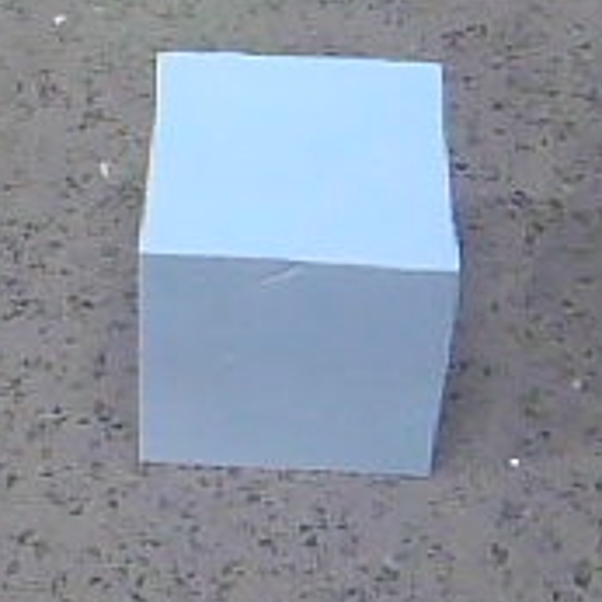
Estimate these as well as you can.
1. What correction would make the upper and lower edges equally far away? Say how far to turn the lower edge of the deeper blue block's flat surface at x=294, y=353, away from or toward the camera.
turn it toward the camera by 49 degrees
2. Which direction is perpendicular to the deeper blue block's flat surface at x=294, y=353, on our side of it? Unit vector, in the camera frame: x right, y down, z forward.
x=-0.02, y=0.74, z=-0.67
